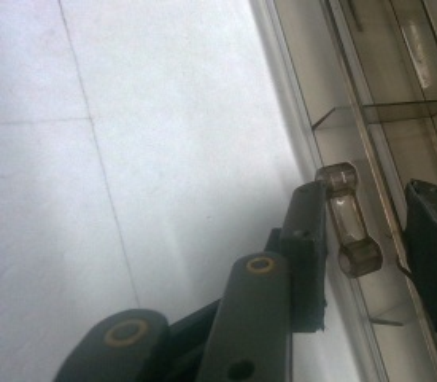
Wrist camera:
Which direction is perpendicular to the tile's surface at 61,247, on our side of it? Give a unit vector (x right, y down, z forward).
[0.23, -0.24, -0.94]
